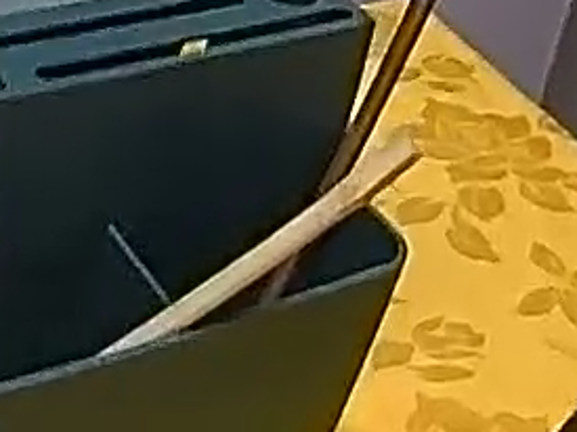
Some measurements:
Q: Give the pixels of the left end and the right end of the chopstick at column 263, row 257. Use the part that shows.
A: column 105, row 364 and column 417, row 143
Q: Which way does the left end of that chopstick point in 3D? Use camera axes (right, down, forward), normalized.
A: (-0.78, 0.55, 0.30)
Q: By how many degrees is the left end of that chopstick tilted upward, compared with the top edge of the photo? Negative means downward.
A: -35
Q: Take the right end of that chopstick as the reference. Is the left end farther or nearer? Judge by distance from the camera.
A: farther
